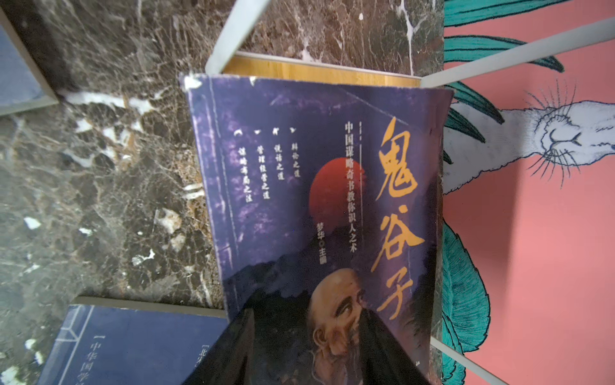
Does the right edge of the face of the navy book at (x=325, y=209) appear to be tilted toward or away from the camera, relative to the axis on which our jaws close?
Away.

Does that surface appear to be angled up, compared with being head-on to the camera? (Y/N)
N

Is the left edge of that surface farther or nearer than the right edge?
Nearer.

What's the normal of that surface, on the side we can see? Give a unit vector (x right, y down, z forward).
x=0.50, y=0.11, z=-0.86

